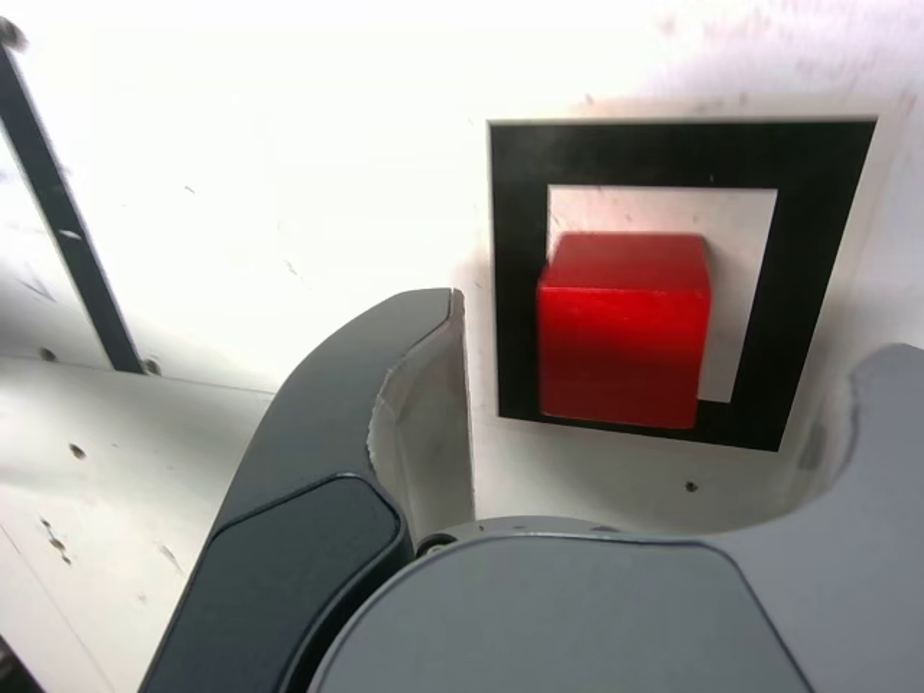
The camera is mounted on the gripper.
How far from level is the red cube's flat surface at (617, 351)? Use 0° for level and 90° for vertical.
1 deg.

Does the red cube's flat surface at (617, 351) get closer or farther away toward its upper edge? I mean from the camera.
Closer.

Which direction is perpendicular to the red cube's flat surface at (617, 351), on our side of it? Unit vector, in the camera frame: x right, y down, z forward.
[-0.28, 0.48, -0.83]

